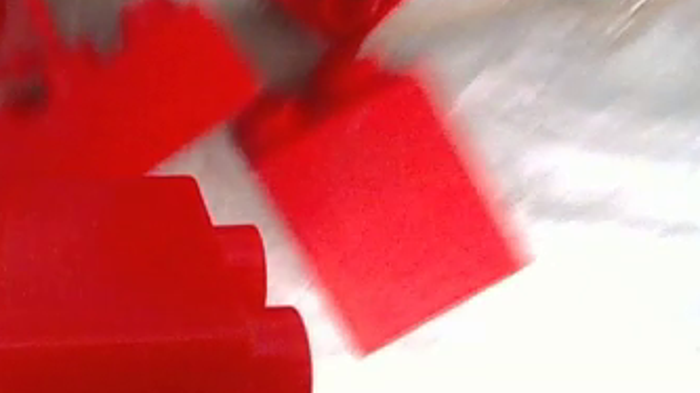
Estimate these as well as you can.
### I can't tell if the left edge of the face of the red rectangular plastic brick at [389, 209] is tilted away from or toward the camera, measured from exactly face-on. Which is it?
Toward the camera

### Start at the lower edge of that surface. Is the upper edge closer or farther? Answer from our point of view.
Closer

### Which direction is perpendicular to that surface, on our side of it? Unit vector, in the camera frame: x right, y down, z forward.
x=0.22, y=0.21, z=-0.95

